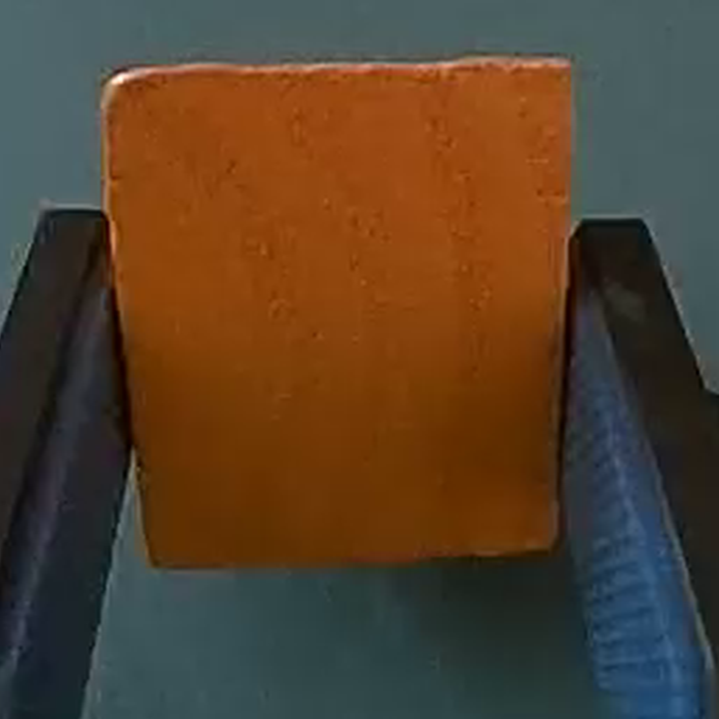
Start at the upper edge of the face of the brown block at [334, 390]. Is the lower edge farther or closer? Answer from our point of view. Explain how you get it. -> Normal (right, down, forward): [0.04, 0.45, -0.89]
Result: farther
